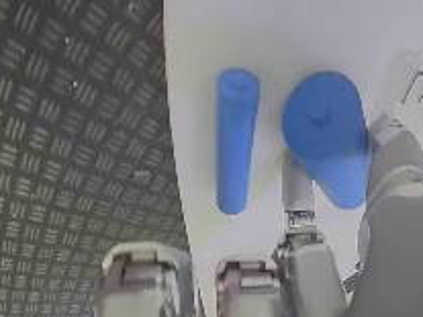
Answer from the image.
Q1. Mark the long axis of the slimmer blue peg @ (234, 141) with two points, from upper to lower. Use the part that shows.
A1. (239, 69) and (232, 213)

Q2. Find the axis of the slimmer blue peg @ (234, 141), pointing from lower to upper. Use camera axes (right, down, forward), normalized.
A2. (-0.02, -0.76, -0.65)

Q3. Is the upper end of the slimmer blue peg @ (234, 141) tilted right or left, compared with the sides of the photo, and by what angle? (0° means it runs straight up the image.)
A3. 3 deg right.

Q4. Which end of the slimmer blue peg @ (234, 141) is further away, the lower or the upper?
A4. The lower end.

